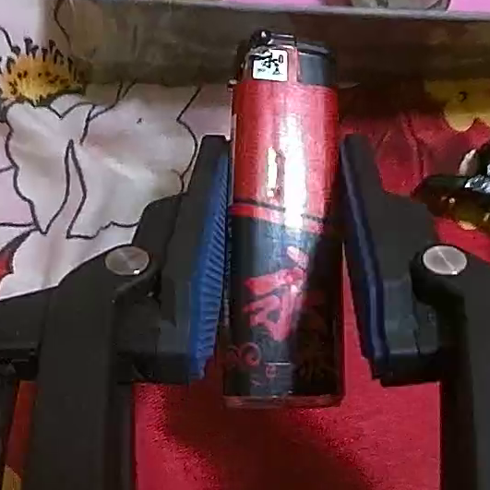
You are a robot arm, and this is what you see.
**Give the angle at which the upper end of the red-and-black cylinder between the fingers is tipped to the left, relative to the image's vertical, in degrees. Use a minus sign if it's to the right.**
-1

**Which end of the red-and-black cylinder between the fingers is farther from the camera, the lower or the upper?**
the upper end

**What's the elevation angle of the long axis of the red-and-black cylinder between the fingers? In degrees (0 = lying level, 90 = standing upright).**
4°

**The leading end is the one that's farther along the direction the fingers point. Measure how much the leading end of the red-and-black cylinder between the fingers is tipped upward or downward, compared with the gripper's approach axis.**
41° upward

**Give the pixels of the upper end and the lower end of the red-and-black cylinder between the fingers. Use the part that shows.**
(285, 34) and (278, 408)

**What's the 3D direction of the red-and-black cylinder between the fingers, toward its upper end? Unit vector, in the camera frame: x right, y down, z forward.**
[0.04, -0.99, 0.16]

